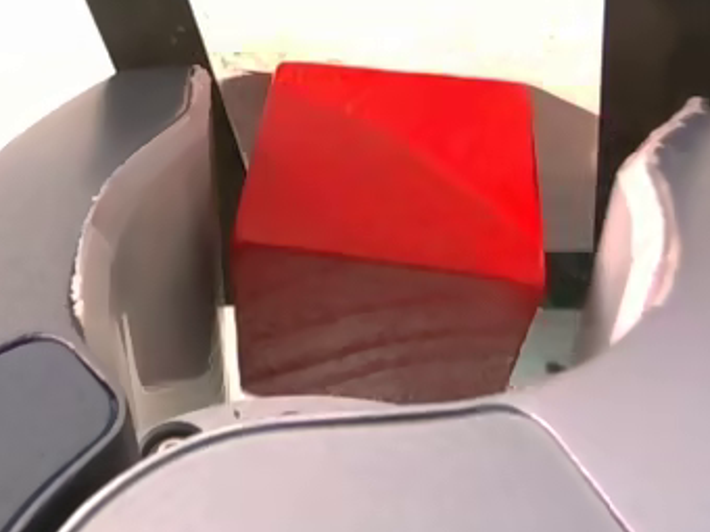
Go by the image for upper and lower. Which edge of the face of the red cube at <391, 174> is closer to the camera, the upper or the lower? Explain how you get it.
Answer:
Normal (right, down, forward): [0.05, -0.56, -0.83]
Result: the lower edge
